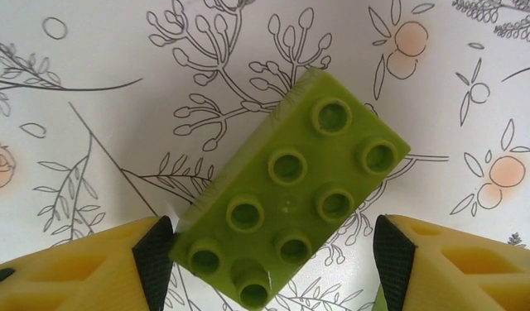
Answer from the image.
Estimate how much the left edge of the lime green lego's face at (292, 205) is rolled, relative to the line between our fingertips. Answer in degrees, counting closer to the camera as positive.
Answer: 3
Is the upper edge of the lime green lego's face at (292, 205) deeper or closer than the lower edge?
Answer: closer
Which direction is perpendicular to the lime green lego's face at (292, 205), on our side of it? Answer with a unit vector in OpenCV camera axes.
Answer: [0.04, 0.35, -0.94]
